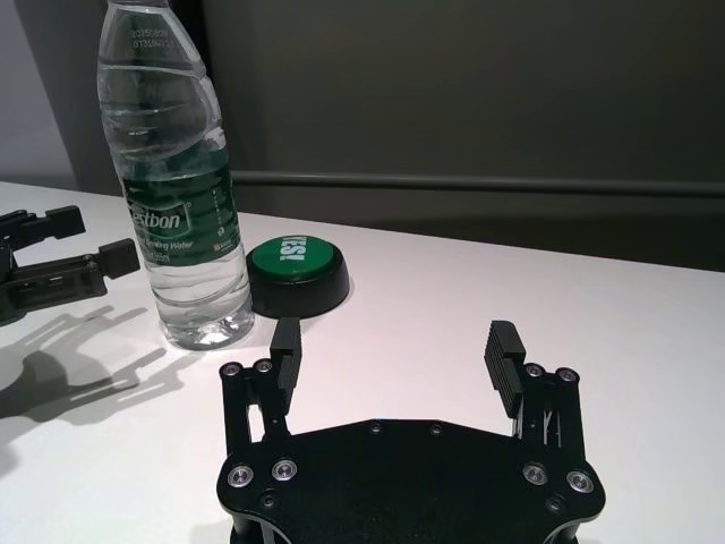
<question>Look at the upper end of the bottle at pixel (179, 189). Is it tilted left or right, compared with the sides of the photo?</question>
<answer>Left.</answer>
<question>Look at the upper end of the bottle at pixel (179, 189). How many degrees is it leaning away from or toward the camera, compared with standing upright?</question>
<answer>2 degrees away.</answer>
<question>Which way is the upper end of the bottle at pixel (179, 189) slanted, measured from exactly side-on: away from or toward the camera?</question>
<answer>Toward.</answer>
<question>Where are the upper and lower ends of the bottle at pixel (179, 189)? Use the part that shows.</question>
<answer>(142, 0) and (210, 348)</answer>
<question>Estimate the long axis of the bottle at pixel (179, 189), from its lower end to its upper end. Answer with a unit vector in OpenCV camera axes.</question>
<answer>[0.00, -0.88, -0.47]</answer>
